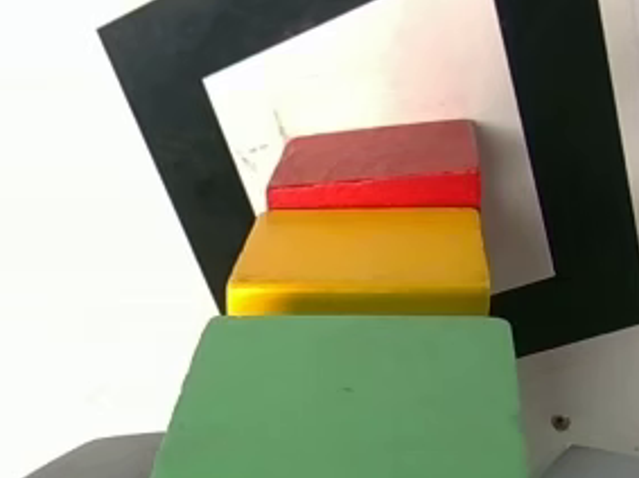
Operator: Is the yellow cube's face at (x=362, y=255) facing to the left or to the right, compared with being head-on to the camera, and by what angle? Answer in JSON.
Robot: {"direction": "left", "degrees": 2}
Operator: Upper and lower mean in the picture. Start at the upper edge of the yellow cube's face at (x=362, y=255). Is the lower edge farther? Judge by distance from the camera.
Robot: no
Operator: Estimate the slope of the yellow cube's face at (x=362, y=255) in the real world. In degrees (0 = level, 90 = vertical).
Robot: 88°
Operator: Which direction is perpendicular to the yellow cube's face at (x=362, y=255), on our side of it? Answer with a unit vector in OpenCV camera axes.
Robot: (-0.03, -0.93, -0.36)
